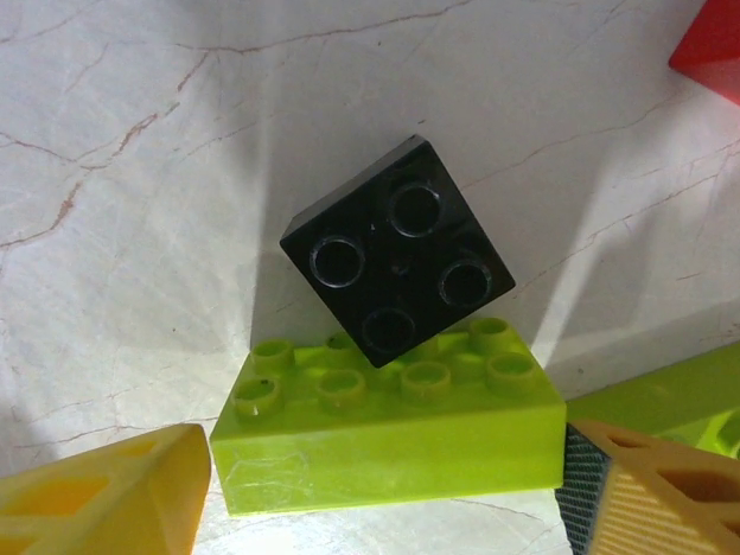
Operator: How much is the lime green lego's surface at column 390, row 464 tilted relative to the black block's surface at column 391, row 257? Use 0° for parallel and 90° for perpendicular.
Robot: 3°.
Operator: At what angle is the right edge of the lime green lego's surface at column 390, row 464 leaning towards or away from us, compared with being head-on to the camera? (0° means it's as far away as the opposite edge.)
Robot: 4° away.
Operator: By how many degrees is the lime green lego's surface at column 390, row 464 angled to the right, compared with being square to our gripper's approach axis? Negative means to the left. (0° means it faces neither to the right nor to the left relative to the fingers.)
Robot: 2
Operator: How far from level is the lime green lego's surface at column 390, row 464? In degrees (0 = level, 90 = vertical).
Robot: 4°.
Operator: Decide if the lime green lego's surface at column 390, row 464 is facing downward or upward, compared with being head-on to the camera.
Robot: Down.
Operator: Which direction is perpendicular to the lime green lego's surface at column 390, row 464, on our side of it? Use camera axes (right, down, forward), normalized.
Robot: x=0.01, y=0.28, z=-0.96
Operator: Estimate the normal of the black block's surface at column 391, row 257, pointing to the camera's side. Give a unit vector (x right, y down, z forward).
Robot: x=0.02, y=0.33, z=-0.94
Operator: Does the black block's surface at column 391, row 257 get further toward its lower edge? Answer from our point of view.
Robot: Yes.
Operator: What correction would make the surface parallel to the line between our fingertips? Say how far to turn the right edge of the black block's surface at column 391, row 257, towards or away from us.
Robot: Turn it 2° towards us.
